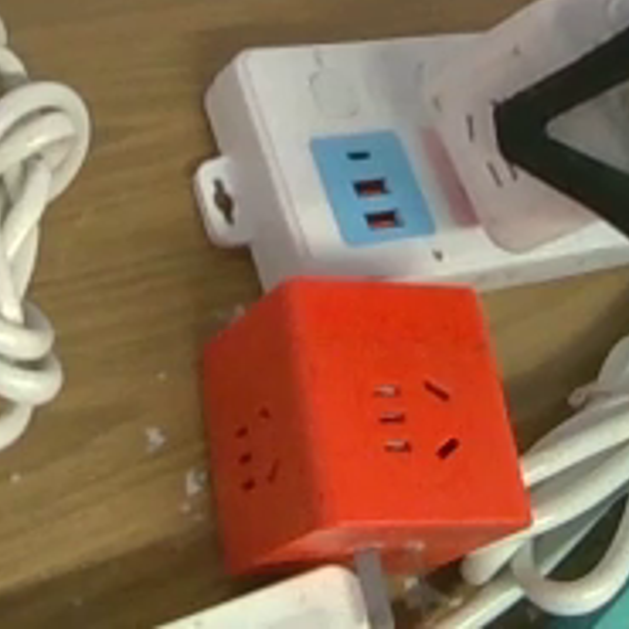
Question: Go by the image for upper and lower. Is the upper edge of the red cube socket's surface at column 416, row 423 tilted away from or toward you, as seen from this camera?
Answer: away

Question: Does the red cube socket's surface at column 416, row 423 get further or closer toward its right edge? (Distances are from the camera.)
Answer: further

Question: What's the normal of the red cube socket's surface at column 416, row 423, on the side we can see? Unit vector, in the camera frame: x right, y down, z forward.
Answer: [0.45, -0.36, -0.82]

